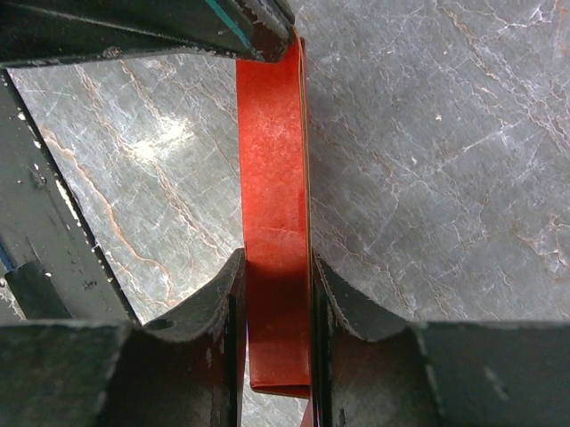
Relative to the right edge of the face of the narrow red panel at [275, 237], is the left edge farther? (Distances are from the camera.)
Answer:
yes
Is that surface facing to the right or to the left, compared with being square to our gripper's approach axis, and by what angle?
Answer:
12 deg to the left
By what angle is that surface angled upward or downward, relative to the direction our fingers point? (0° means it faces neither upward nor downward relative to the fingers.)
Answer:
41 deg upward
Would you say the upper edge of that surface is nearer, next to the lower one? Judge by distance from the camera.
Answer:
yes
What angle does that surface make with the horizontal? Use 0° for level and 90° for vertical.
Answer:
3 deg
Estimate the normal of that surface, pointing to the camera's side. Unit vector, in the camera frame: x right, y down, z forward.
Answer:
[-0.14, 0.16, -0.98]
